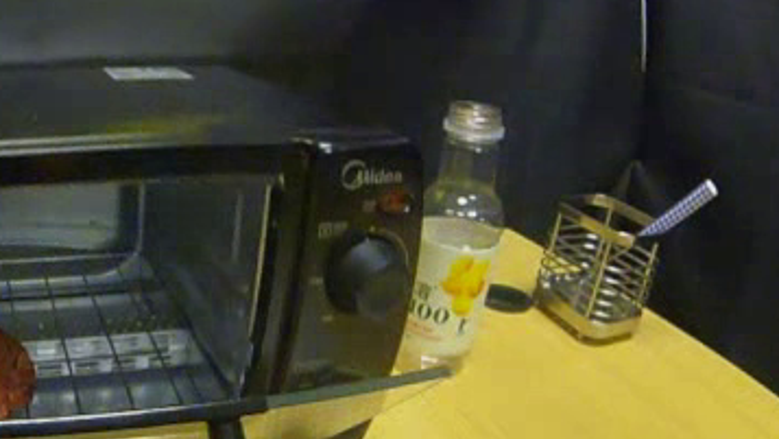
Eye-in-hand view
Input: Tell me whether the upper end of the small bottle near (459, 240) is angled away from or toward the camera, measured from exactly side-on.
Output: Toward.
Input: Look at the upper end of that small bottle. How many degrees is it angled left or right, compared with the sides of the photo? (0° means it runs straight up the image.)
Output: 10 degrees right.
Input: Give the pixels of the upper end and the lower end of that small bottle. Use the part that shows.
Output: (476, 102) and (427, 375)
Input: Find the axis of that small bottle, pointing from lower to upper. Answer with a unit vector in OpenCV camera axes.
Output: [0.14, -0.98, -0.17]
